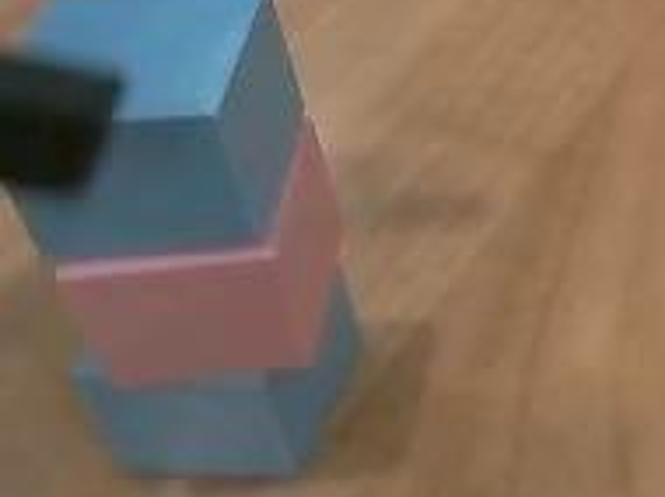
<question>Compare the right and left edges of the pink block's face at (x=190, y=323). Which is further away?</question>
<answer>Left.</answer>
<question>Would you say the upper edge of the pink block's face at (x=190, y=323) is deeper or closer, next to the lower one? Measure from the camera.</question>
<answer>Closer.</answer>
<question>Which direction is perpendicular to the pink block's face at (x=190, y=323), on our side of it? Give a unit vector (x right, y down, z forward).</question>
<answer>(-0.13, 0.74, -0.66)</answer>
